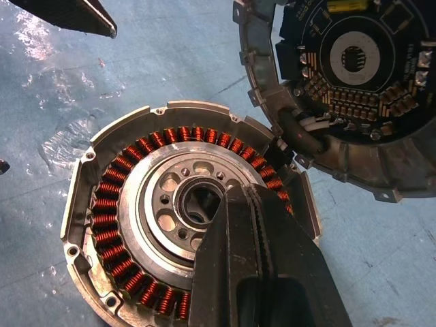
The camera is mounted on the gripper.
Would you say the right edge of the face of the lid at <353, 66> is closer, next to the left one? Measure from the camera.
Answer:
yes
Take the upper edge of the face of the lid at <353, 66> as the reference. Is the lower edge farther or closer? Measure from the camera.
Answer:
farther
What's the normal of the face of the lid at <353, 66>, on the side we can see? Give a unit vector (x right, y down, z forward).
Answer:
(-0.77, 0.46, -0.44)
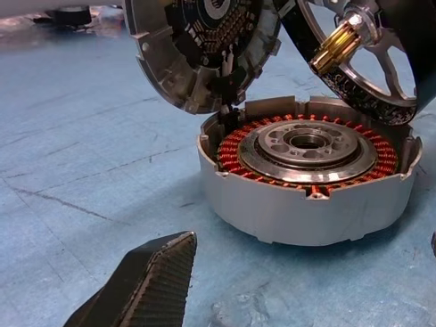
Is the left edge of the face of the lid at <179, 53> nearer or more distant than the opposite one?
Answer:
nearer
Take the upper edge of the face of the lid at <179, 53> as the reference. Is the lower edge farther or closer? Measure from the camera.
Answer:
farther
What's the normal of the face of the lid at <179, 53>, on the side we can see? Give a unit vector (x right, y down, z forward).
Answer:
(0.83, 0.24, -0.51)
